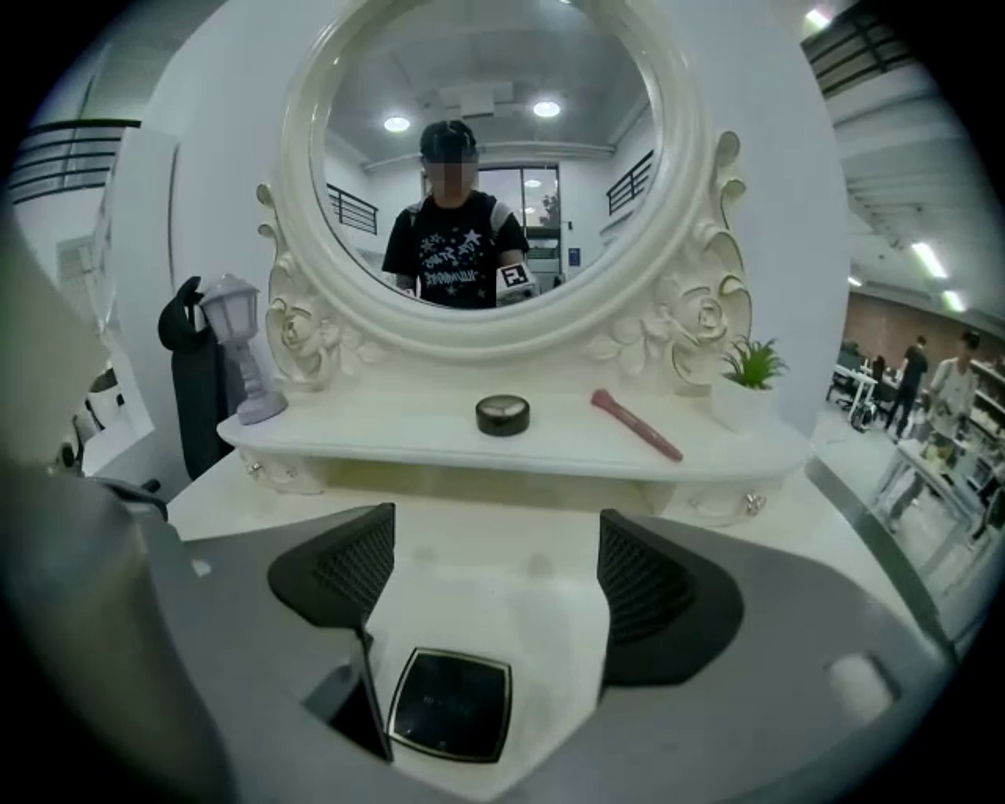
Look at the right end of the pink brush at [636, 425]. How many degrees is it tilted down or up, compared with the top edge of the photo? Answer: down by 37 degrees
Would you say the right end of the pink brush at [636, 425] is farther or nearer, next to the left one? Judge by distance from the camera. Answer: nearer
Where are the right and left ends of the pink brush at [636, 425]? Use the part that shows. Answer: [681, 460] and [593, 392]
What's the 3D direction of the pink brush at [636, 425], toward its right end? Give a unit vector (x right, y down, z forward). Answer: [0.23, 0.42, -0.88]
